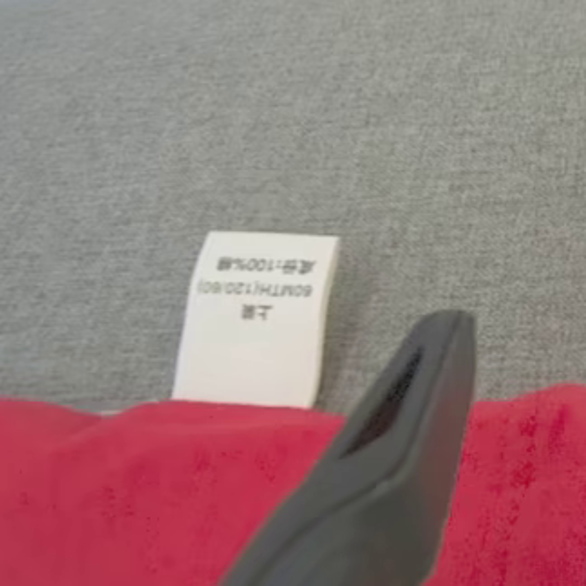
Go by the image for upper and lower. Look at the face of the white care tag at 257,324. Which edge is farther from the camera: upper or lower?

upper

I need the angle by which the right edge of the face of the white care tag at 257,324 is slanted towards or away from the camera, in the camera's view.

towards by 27°

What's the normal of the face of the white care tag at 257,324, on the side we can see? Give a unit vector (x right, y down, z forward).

(-0.42, -0.27, -0.87)

